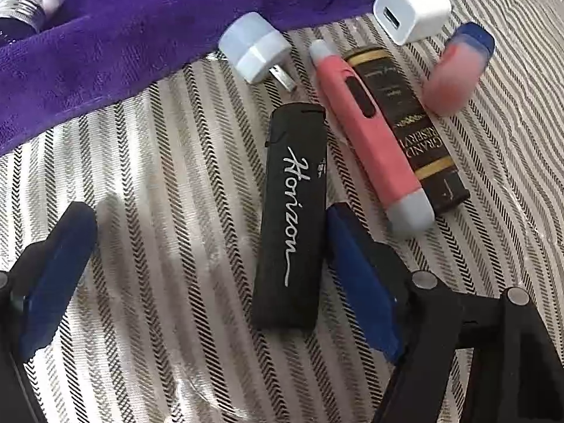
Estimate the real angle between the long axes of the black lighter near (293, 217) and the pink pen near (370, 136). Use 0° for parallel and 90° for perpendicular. 27 deg
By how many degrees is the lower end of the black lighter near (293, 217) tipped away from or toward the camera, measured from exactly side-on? Toward by 15 deg
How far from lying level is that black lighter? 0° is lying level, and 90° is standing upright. 1 deg
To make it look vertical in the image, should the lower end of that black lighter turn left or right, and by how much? Turn it right by 5 deg
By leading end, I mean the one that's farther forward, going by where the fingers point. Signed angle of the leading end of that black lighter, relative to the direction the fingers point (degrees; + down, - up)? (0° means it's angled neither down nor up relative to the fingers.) -46
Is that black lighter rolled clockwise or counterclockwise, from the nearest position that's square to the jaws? Clockwise
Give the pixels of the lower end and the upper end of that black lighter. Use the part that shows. (278, 330) and (300, 103)
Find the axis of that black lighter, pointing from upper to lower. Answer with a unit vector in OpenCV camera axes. [-0.09, 0.96, -0.25]
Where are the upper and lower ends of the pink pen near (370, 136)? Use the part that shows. (313, 41) and (419, 234)
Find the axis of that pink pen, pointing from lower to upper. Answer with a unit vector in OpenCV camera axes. [-0.37, -0.91, 0.21]
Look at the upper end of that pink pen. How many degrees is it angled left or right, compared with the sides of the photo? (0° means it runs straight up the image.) Left by 29 deg
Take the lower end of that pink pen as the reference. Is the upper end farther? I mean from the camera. Yes
